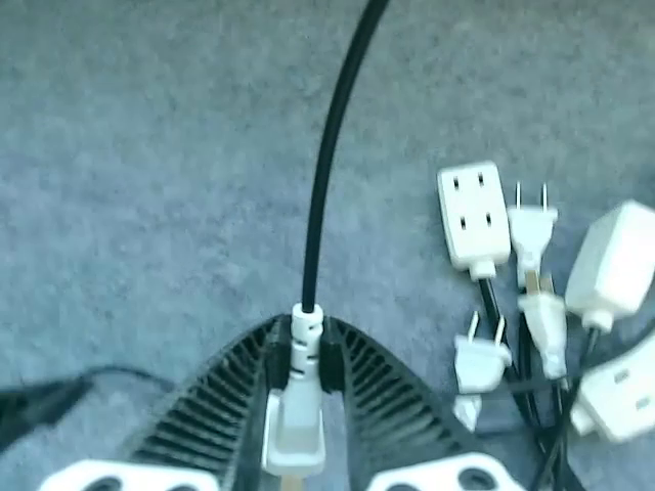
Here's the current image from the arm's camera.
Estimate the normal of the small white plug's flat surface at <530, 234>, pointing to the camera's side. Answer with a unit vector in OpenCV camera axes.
[-0.17, -0.23, -0.96]
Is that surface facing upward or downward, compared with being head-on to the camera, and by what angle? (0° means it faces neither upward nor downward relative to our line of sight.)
15° up
